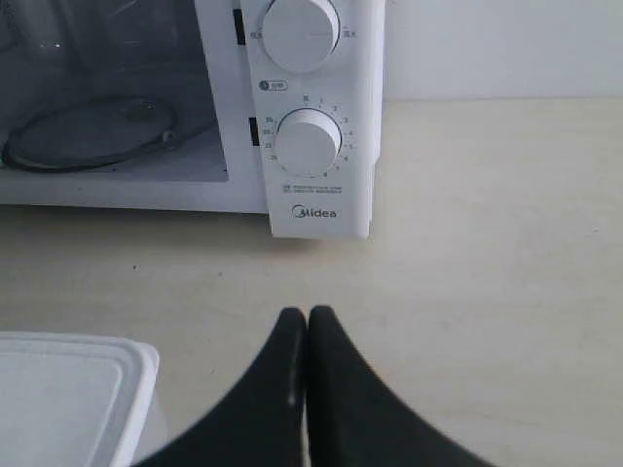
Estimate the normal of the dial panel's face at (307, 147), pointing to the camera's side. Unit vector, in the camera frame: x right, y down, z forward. x=-0.24, y=0.63, z=-0.74
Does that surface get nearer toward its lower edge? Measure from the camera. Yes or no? no
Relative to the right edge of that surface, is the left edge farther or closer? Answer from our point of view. farther
